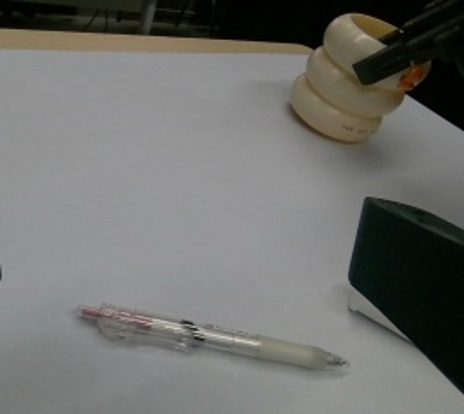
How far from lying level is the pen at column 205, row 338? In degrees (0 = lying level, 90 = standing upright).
1 degree

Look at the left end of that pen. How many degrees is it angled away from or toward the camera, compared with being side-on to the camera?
Toward by 20 degrees

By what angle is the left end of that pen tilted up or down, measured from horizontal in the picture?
Up by 10 degrees

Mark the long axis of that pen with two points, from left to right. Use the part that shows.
column 78, row 315 and column 349, row 362

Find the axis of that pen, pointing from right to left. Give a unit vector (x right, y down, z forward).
x=-0.93, y=-0.21, z=-0.31

